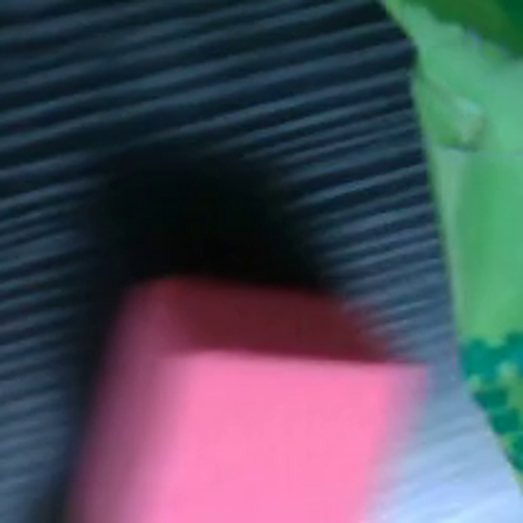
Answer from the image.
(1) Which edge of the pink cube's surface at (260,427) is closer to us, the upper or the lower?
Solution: Upper.
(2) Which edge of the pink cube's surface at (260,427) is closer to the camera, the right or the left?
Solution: Left.
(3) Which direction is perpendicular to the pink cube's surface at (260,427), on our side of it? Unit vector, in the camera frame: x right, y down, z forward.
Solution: [0.23, 0.40, -0.89]
